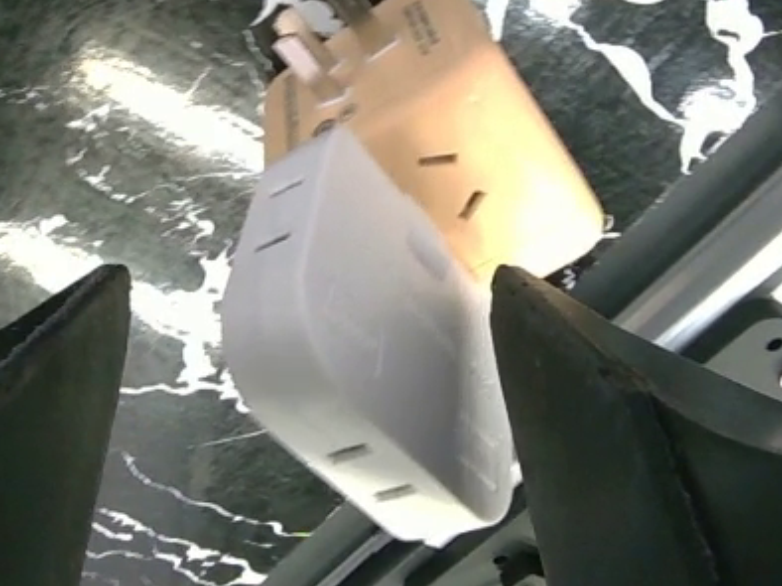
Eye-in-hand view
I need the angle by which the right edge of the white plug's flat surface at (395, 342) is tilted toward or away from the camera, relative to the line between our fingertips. 49° away from the camera
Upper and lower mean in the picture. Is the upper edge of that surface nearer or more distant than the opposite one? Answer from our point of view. more distant
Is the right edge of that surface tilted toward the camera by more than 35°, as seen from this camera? no
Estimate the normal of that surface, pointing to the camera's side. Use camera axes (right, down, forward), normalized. (0.80, -0.28, -0.53)
